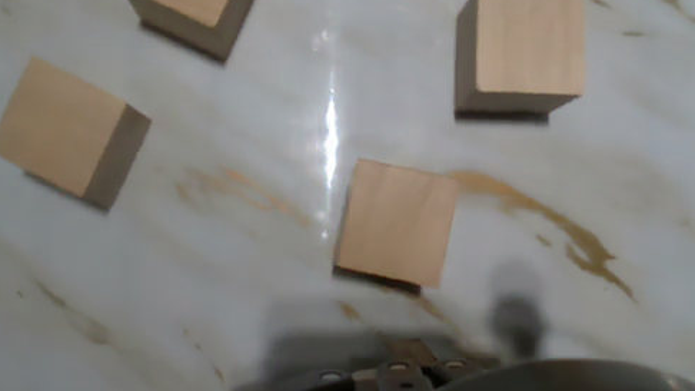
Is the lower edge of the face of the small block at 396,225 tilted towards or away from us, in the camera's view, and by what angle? 0°
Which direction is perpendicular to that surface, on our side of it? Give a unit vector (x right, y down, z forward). [0.02, -0.05, -1.00]
